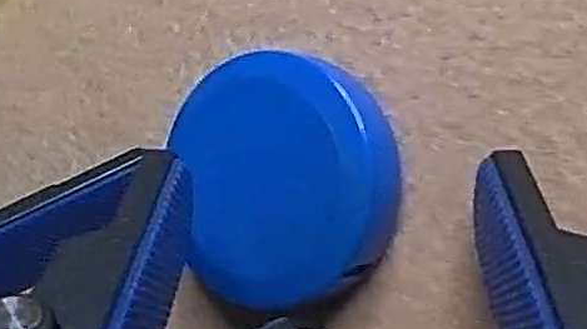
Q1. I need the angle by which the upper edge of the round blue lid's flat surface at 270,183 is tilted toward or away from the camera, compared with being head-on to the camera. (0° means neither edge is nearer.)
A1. 1 degree toward

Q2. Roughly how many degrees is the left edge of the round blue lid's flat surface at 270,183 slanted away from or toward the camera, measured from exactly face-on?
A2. 34 degrees away

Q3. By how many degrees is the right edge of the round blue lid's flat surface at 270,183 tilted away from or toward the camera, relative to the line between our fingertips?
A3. 30 degrees toward

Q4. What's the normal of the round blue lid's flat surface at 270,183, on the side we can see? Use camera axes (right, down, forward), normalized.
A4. (-0.54, 0.00, -0.84)

